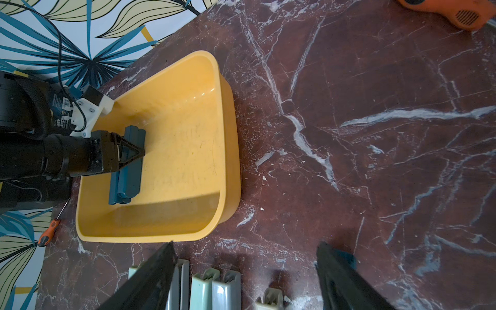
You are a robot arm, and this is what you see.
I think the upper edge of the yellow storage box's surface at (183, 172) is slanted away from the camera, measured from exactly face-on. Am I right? Yep.
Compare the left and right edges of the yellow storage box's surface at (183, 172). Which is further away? Left.
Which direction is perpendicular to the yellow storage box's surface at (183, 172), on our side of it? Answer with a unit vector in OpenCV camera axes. (-0.42, -0.19, -0.89)
